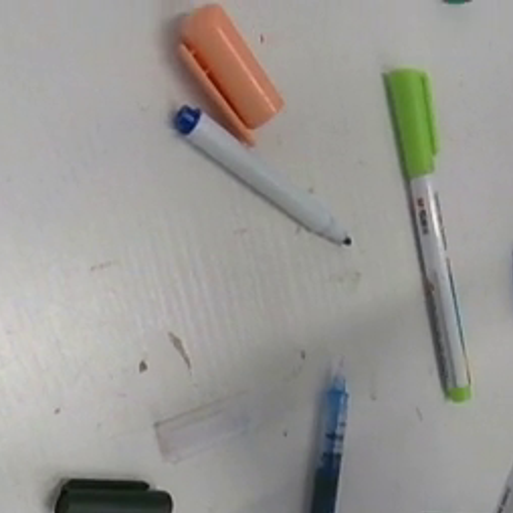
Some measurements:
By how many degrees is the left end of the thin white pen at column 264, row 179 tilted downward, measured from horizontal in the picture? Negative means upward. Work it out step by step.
Ends: left column 176, row 114; right column 349, row 243
Result: -37

